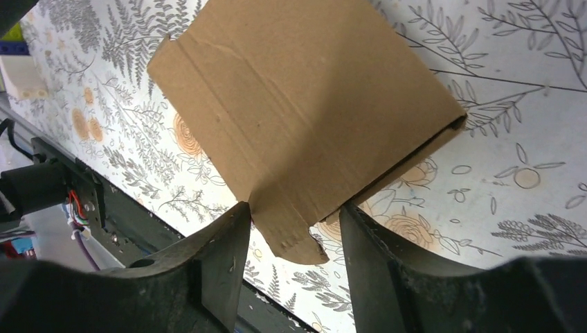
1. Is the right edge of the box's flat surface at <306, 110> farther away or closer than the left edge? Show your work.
Normal (right, down, forward): x=-0.37, y=0.09, z=-0.93
Result: closer
